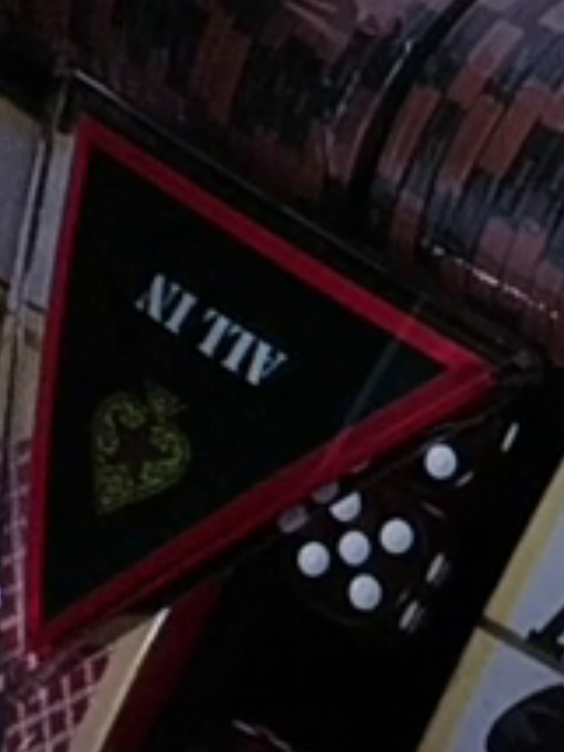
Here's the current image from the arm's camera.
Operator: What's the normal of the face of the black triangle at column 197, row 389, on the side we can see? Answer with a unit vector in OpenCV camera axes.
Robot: x=-0.24, y=-0.27, z=-0.93
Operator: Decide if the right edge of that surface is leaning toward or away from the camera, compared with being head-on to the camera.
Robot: toward
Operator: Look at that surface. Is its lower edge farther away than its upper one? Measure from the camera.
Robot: nope
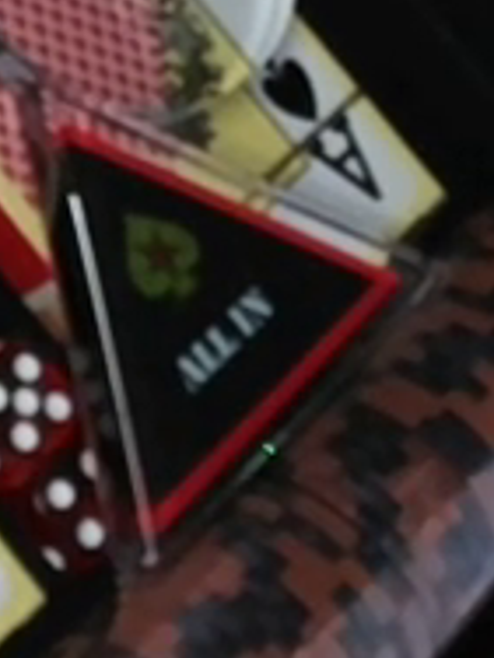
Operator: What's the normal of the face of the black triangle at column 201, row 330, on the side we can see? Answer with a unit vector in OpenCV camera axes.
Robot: x=0.48, y=-0.25, z=-0.84
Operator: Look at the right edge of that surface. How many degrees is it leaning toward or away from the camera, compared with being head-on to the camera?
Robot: 29 degrees away
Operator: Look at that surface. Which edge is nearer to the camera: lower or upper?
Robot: lower
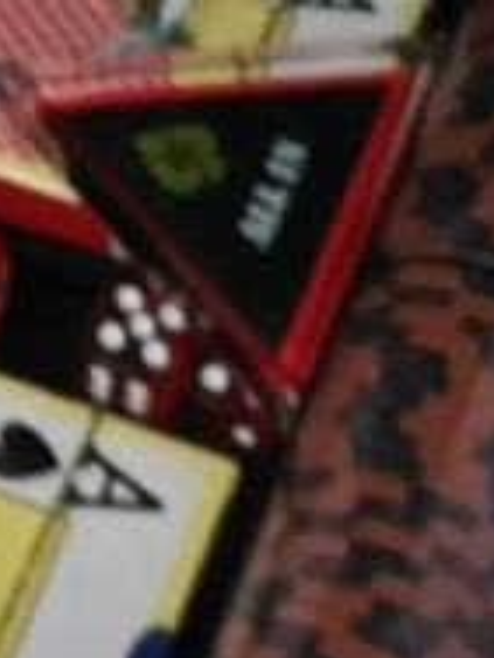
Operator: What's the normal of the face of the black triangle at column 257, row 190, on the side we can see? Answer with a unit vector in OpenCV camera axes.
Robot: x=0.11, y=-0.48, z=-0.87
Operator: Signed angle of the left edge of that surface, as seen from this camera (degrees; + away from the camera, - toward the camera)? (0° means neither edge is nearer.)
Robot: -8
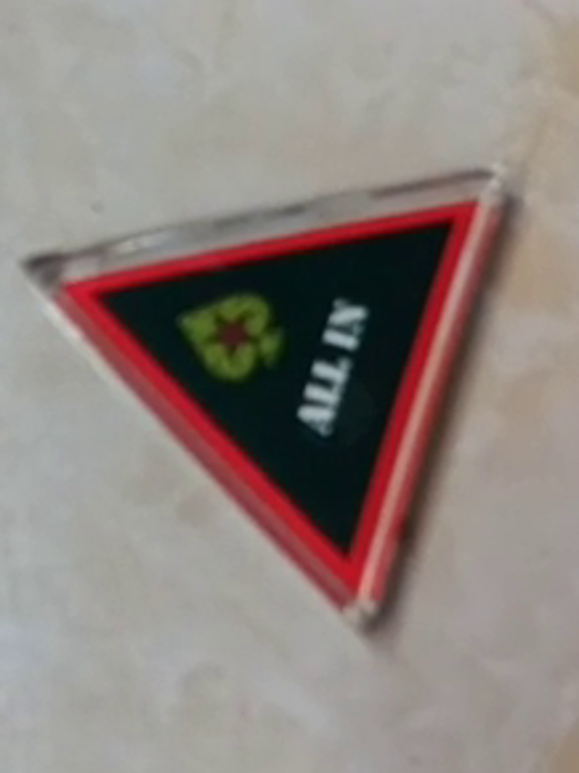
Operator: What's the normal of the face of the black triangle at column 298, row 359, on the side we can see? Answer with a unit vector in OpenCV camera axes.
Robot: x=-0.07, y=-0.33, z=-0.94
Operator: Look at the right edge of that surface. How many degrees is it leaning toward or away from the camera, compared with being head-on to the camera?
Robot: 4 degrees toward
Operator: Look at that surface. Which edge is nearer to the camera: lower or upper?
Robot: lower
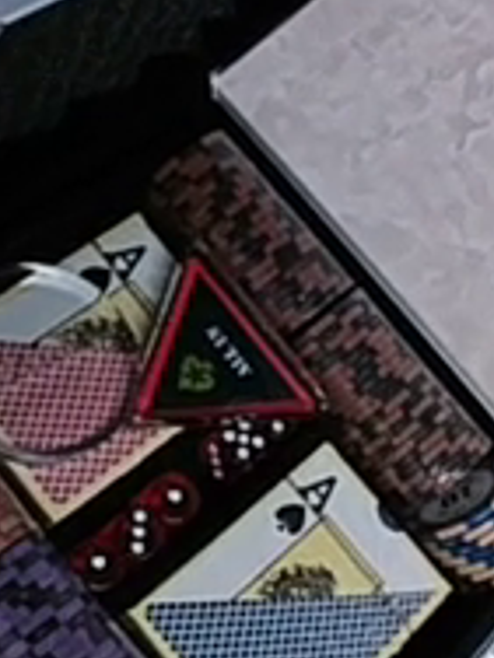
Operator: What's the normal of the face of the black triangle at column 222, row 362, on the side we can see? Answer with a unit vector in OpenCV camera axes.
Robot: x=0.41, y=-0.40, z=-0.82
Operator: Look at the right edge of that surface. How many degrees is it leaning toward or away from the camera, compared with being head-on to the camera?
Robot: 25 degrees away
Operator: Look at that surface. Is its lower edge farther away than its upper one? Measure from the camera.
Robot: nope
